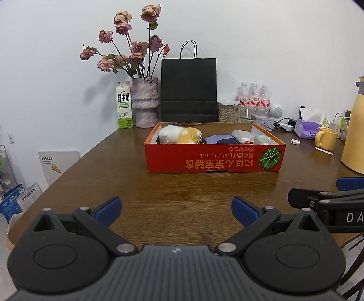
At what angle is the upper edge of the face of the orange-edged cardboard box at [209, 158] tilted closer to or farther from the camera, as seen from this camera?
27 degrees closer
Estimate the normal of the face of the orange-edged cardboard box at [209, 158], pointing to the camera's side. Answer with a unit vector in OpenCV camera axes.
(-0.02, 0.41, -0.91)
